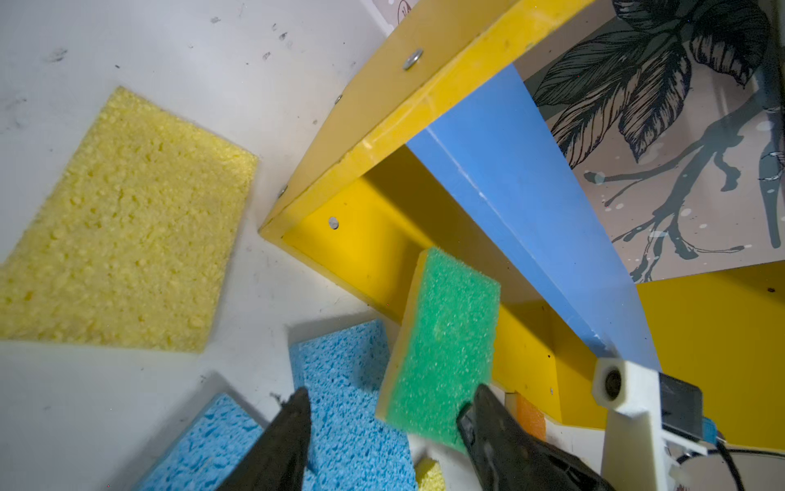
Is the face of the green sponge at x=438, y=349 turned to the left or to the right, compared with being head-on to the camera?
right

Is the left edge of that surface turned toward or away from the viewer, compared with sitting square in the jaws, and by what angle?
toward by 26°

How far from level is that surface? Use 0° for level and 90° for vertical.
17°

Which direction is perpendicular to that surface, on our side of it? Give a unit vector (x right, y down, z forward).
[0.45, -0.29, -0.84]

